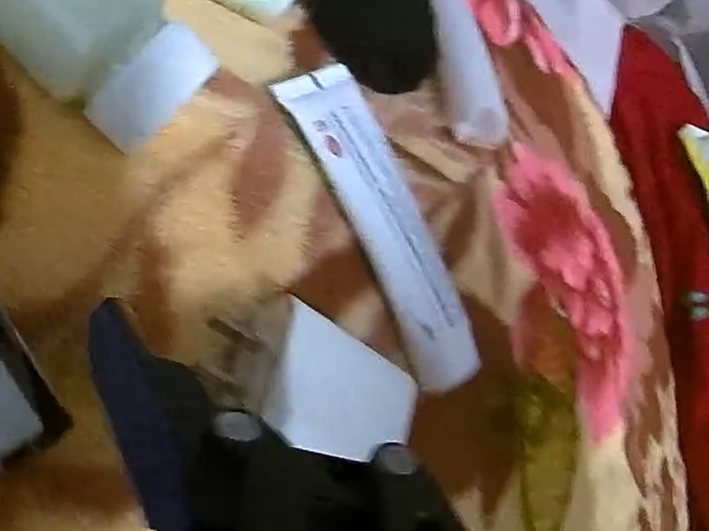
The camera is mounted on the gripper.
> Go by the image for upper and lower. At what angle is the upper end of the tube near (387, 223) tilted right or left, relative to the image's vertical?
Left by 23 degrees.
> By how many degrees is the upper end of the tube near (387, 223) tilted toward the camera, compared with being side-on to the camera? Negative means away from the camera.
-3
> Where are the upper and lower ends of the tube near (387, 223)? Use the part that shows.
(305, 63) and (447, 391)
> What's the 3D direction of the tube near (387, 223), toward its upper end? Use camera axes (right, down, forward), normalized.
x=-0.42, y=-0.91, z=0.01
